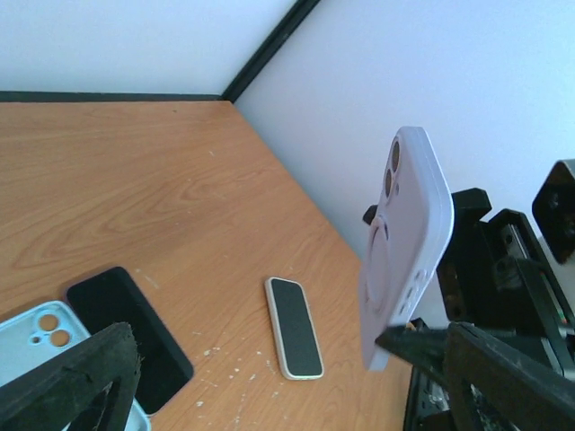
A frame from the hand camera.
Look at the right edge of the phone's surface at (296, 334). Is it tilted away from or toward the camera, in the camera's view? away
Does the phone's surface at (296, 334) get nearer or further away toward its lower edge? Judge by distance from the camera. nearer
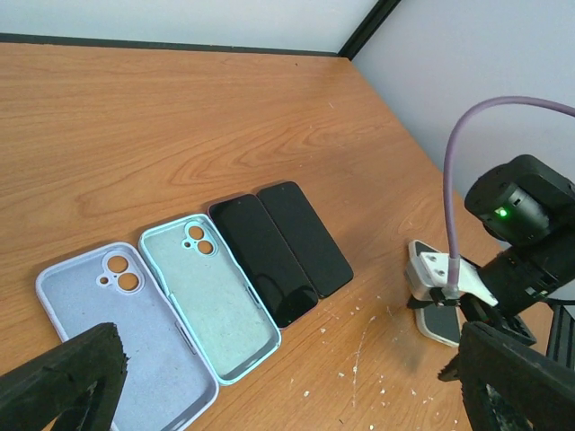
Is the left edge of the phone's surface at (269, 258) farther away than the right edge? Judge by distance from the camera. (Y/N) N
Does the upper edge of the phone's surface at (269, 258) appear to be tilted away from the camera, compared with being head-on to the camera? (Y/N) Y
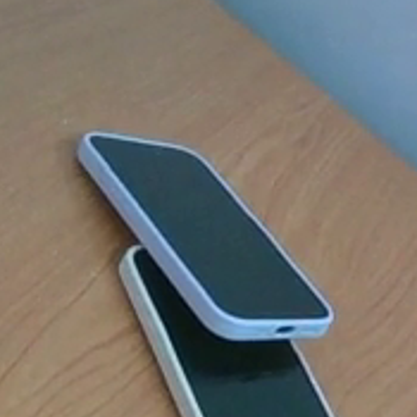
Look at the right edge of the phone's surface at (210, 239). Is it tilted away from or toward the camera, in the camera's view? away
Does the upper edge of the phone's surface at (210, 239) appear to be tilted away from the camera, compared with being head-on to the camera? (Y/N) Y
